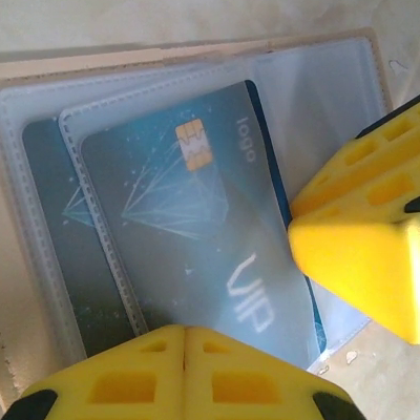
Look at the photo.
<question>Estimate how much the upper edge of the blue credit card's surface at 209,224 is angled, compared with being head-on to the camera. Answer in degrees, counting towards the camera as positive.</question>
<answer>-4</answer>
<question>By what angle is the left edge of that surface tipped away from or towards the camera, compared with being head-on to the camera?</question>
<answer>Towards by 38°.</answer>
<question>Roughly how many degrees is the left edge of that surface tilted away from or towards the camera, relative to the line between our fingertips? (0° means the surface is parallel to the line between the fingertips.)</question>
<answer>Towards by 34°.</answer>
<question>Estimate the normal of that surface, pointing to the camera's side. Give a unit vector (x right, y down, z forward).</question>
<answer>[0.62, -0.08, -0.78]</answer>
